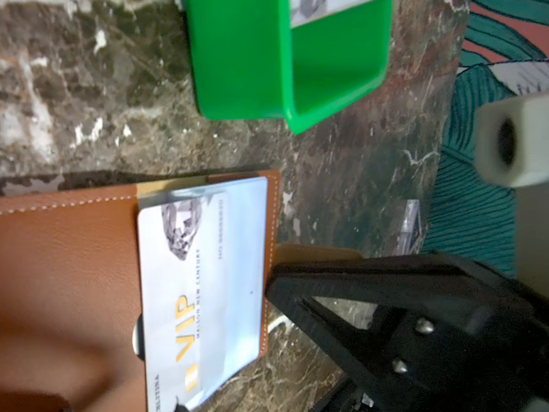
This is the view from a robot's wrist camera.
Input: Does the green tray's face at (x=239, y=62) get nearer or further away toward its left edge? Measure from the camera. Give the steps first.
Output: Normal (right, down, forward): (-0.65, 0.33, -0.69)
Result: further away
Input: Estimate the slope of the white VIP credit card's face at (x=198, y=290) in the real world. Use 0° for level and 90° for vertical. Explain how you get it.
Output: Normal (right, down, forward): (0.91, 0.07, -0.42)
Up: (0.89, 0.07, -0.45)
Result: 2 degrees
